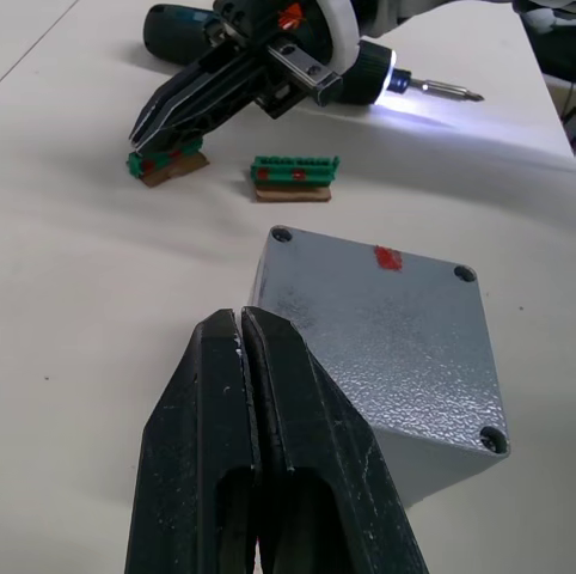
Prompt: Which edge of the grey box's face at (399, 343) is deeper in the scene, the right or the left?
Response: the right edge

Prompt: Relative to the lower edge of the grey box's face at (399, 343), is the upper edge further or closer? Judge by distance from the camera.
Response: further

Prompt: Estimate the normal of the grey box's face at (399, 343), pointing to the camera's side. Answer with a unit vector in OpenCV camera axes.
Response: [0.23, -0.60, -0.77]

